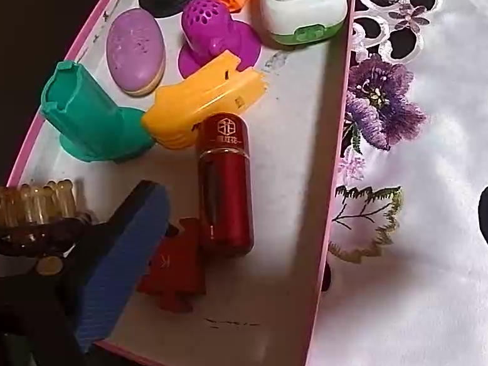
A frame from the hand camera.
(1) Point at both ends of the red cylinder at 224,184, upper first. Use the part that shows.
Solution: 219,112 and 232,256
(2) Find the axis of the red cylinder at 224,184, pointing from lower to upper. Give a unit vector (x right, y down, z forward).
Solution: x=-0.09, y=-0.95, z=0.30
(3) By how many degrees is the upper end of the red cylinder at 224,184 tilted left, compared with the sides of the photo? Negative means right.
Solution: 5
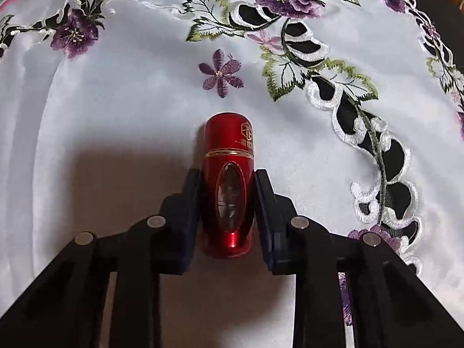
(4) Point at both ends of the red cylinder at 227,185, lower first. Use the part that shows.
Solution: 226,258 and 227,112
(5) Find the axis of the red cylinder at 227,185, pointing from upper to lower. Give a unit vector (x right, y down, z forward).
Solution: x=0.00, y=0.99, z=-0.13
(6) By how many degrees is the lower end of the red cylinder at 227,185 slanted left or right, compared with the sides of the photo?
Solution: 1 degree left
